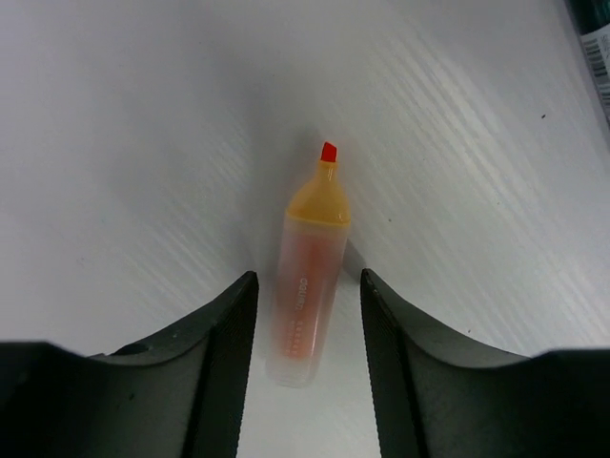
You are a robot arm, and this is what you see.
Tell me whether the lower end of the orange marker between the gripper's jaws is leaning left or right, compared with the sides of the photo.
left
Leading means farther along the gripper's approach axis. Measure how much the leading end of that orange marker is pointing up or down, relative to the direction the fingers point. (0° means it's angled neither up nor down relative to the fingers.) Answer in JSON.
{"direction": "up", "degrees": 61}
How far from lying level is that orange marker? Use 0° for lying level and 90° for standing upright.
1°
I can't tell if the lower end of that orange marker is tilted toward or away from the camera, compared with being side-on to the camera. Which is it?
away
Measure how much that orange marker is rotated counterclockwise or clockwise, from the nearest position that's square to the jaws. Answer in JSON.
{"direction": "clockwise", "degrees": 10}
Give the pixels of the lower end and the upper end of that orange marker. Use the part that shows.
column 289, row 385 and column 331, row 143
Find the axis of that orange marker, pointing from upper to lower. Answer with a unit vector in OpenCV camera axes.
x=-0.15, y=0.92, z=0.37
